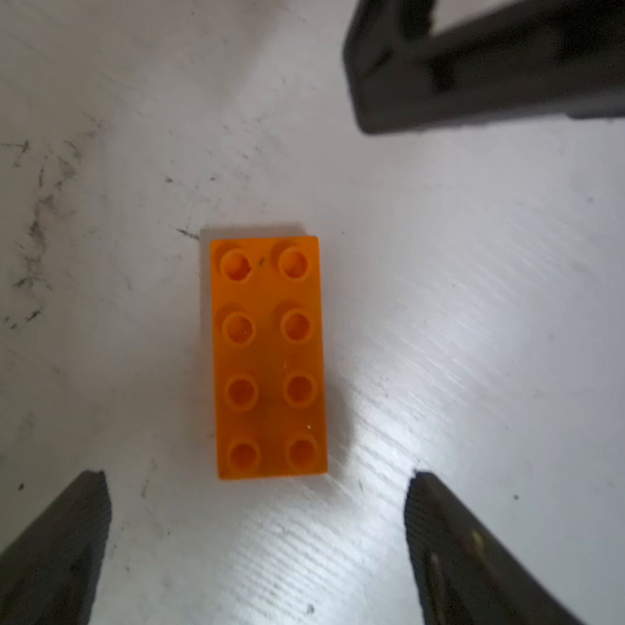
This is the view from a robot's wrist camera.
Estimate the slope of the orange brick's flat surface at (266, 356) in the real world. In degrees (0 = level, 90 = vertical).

2 deg

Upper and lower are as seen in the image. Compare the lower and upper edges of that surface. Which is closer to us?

the upper edge

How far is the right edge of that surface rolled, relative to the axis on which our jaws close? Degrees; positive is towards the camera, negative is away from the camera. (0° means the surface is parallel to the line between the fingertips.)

-1

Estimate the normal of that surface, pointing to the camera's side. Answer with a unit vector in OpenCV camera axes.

(0.15, 0.10, -0.98)

